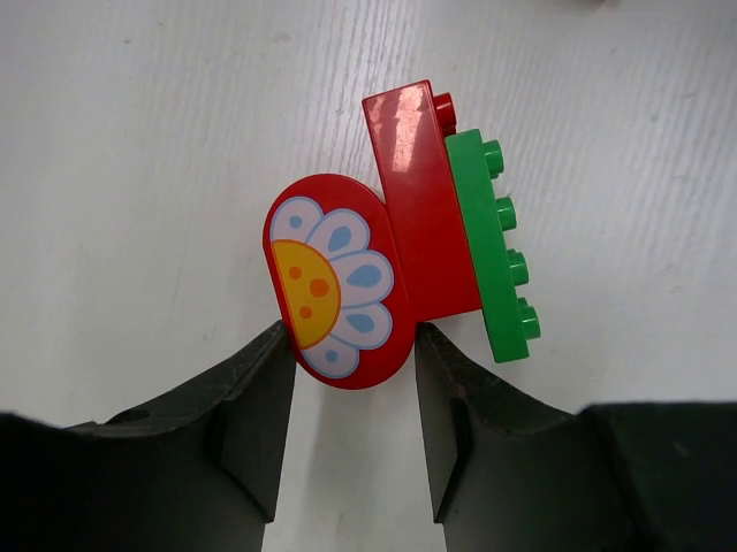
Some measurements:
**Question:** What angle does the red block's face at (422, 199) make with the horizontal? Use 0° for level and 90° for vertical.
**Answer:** 5 deg

